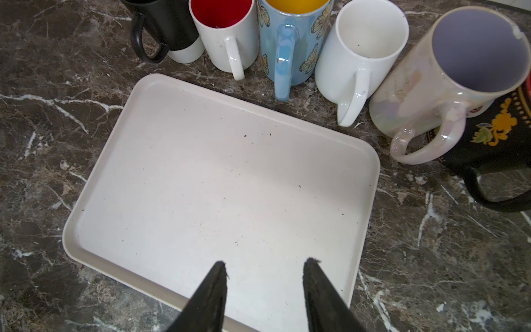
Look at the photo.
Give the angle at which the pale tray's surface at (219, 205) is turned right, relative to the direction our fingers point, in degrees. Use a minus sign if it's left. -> -4
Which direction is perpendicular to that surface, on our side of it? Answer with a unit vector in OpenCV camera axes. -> x=-0.04, y=-0.20, z=-0.98
